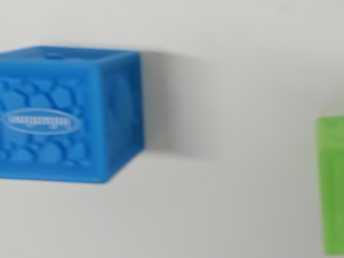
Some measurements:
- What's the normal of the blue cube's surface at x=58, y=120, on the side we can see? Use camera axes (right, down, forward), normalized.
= (-0.28, 0.23, -0.93)
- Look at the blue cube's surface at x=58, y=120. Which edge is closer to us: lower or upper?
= upper
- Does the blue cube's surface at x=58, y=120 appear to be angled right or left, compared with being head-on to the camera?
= left
